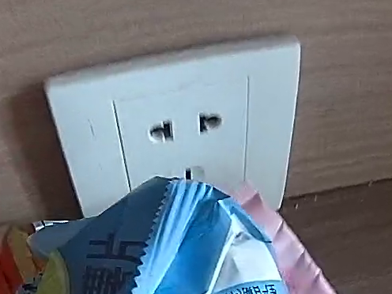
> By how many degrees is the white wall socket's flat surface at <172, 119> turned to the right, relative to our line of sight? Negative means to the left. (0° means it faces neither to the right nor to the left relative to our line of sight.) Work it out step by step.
Normal (right, down, forward): (0.27, 0.55, -0.79)
Result: 16
